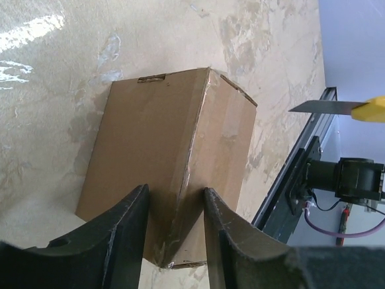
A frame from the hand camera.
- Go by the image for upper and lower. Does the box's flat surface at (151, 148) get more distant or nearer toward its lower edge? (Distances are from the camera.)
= Nearer.
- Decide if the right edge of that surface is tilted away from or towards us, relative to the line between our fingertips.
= Towards us.
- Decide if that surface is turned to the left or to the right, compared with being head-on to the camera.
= To the left.
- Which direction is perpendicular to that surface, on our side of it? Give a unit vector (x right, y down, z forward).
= [-0.63, -0.24, -0.73]
